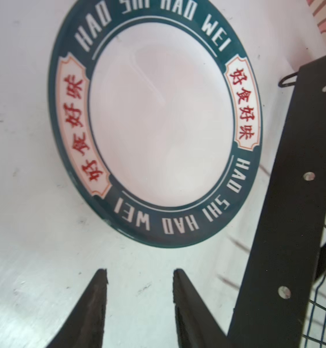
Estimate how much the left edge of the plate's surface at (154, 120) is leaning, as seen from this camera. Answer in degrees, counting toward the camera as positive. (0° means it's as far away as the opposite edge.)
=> 31
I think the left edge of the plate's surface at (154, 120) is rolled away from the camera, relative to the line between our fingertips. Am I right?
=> no
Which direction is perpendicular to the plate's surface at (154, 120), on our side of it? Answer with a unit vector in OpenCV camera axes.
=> x=0.54, y=-0.02, z=-0.84
